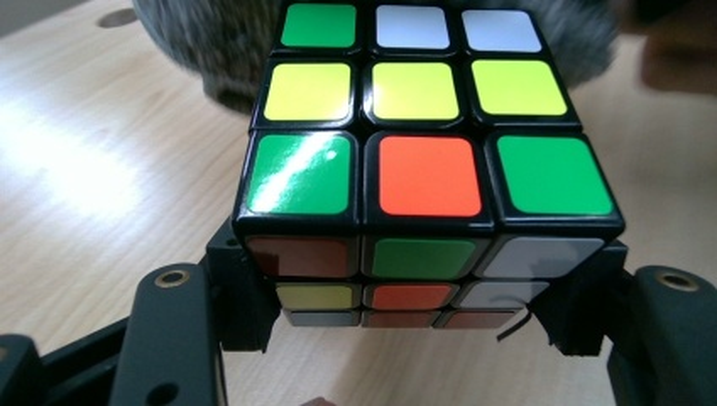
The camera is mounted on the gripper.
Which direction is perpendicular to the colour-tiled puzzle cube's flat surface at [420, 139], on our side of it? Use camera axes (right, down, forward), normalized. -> (0.01, -0.45, -0.89)
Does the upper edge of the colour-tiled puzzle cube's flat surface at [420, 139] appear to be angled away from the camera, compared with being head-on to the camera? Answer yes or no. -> Yes
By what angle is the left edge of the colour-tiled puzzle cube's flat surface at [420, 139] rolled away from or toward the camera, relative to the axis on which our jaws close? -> Toward the camera by 1°
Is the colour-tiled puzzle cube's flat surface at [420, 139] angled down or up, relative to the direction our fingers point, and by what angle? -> Up by 44°
